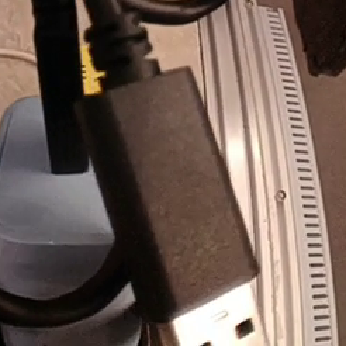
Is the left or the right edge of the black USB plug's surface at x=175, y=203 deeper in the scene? the right edge
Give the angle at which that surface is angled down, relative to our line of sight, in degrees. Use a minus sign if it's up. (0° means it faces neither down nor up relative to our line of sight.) -7
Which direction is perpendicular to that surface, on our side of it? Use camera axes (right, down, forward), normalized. (0.47, -0.17, -0.87)
